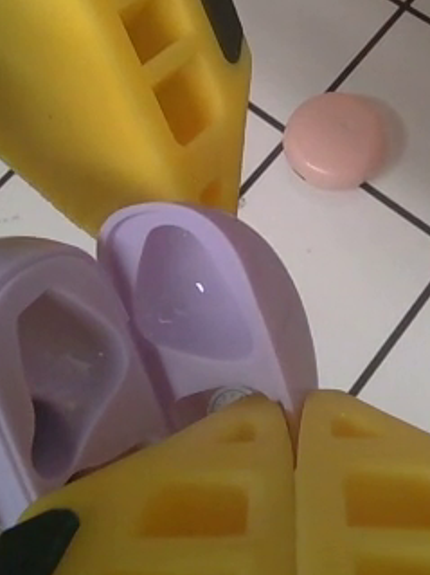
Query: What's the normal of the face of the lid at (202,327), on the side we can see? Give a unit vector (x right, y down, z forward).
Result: (-0.45, 0.44, -0.78)
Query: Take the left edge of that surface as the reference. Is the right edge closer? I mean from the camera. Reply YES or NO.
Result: YES
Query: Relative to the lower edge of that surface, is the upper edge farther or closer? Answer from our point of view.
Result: Closer.
